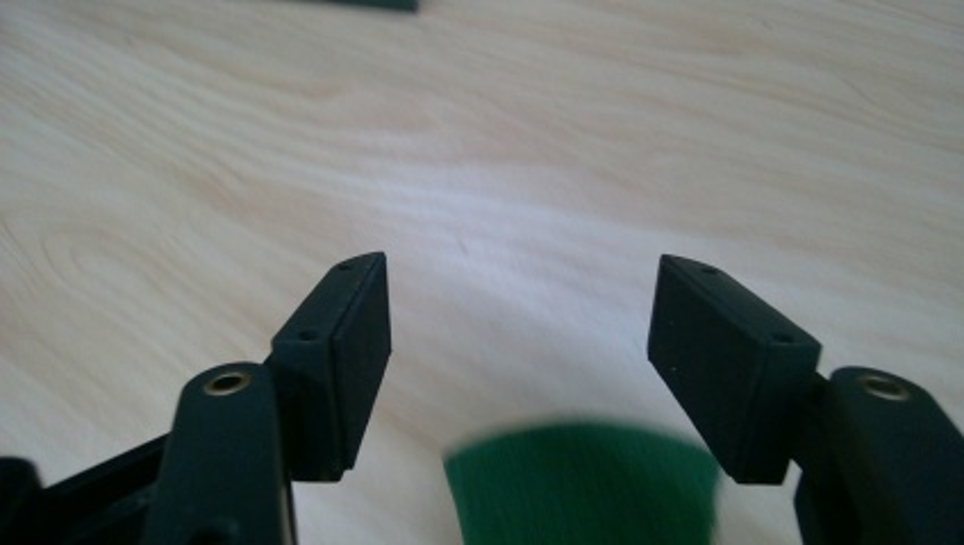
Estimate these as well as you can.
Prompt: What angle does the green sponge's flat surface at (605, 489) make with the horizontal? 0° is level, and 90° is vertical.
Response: 2 degrees

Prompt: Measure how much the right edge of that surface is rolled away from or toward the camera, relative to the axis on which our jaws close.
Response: 3 degrees toward the camera

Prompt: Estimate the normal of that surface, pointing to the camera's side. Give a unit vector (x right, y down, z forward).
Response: (-0.05, -0.41, -0.91)

